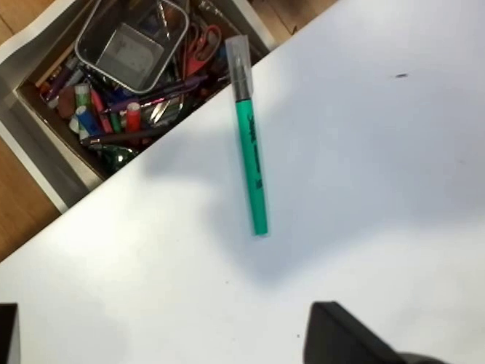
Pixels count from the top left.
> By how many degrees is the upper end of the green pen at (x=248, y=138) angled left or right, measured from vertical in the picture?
Left by 8°.
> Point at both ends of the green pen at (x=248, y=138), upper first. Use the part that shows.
(x=234, y=36) and (x=262, y=235)
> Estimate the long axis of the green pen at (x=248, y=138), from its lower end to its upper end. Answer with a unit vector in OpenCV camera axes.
(-0.16, -0.98, -0.09)
